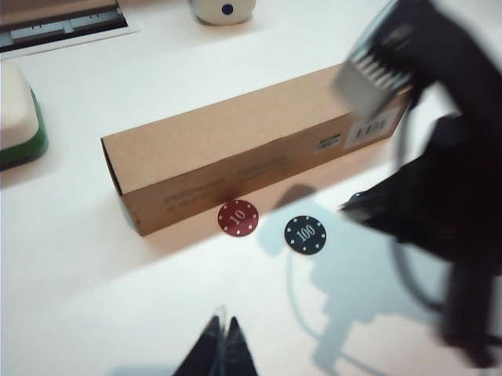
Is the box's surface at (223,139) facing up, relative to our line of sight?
Yes

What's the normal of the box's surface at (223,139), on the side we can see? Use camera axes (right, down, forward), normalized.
[0.04, -0.55, -0.84]

